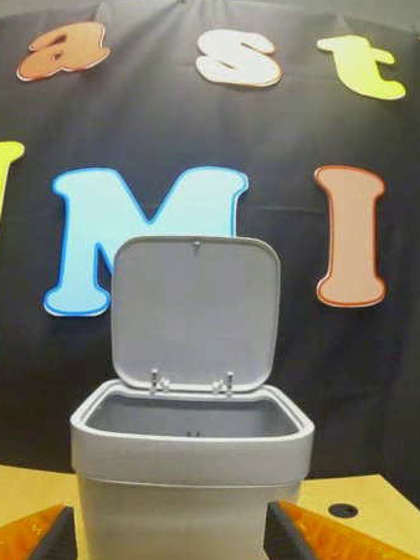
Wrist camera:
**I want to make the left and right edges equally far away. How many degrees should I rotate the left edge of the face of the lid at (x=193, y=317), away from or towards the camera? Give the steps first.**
Normal (right, down, forward): [0.07, 0.06, -1.00]
Result: turn it away from the camera by 2°

